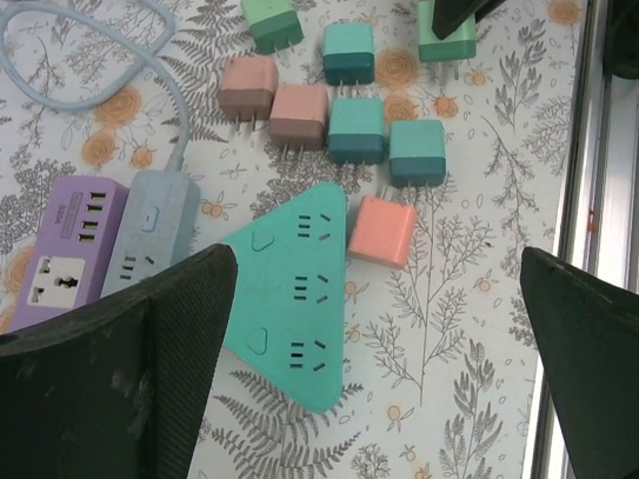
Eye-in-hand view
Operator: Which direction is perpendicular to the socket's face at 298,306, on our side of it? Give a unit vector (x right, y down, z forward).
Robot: [0.02, -0.23, -0.97]
